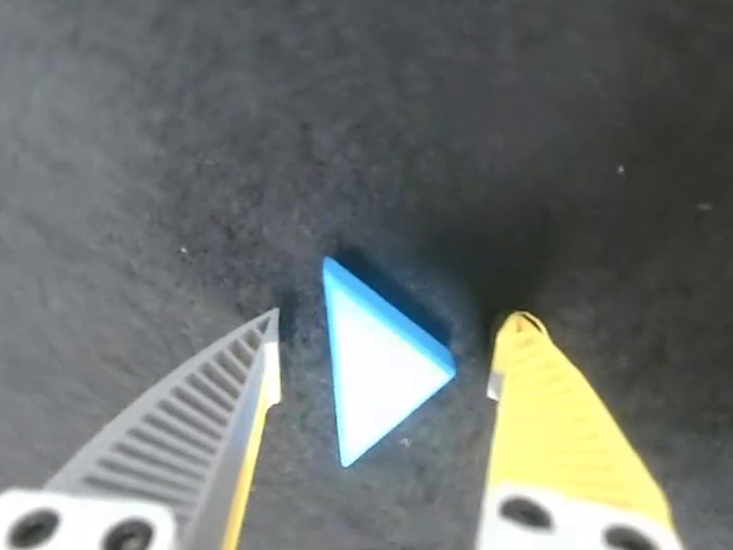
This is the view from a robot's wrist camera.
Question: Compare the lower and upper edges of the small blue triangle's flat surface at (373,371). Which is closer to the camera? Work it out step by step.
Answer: Normal (right, down, forward): (0.00, 0.41, -0.91)
Result: upper

